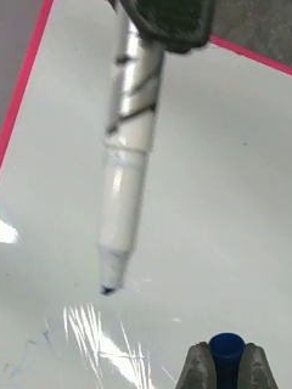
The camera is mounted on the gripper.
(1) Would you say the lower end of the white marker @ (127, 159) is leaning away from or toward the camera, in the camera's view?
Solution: Away.
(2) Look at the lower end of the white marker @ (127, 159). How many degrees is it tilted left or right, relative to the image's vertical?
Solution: 7° left.
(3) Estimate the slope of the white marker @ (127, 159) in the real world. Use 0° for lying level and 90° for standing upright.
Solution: 35°.
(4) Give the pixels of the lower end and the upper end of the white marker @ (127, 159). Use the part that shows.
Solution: (111, 295) and (144, 8)
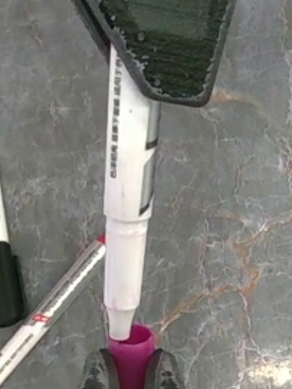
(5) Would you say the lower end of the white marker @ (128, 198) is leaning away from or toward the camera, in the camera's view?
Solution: Away.
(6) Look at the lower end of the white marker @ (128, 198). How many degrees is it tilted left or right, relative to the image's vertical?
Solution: 3° left.
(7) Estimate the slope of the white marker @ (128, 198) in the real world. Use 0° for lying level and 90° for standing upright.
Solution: 45°.
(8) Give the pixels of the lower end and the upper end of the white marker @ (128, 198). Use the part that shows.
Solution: (121, 339) and (135, 49)
